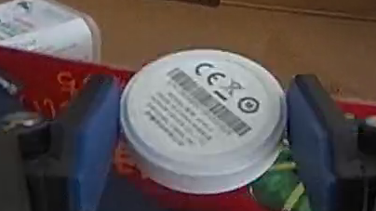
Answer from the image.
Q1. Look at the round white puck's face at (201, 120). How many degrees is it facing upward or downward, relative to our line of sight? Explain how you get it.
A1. Normal (right, down, forward): x=-0.09, y=-0.62, z=-0.78
Result: Up by 37°.

